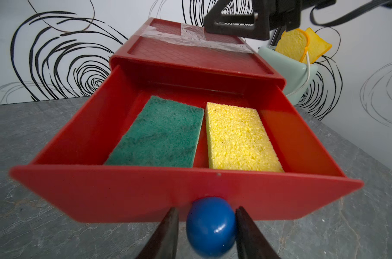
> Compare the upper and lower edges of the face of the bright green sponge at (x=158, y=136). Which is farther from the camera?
The upper edge
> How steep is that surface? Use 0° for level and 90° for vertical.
4°
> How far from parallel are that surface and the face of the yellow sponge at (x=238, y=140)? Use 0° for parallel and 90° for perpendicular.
3°
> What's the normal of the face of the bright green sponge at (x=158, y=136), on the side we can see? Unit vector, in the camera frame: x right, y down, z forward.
[0.11, -0.69, -0.72]
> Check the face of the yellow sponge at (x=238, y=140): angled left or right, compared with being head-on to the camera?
Right
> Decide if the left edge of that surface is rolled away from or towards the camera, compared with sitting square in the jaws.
Towards the camera
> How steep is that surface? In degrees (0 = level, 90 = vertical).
5°
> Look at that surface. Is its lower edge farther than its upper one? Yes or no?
No
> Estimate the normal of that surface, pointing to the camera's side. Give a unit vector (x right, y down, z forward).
[0.15, -0.68, -0.72]
